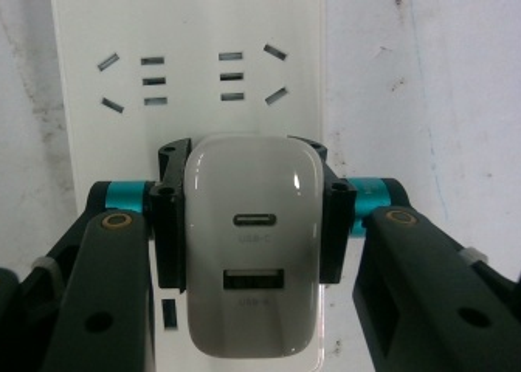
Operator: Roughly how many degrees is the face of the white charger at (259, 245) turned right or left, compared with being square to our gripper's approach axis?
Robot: left by 1°
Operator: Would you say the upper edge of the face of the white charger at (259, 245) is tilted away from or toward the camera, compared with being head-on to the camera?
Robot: toward the camera
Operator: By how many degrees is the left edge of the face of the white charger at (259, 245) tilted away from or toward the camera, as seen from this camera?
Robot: toward the camera by 7°
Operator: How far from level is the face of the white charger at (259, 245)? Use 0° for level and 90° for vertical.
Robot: 1°
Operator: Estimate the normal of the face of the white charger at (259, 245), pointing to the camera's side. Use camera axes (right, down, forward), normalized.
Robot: [0.12, 0.15, -0.98]
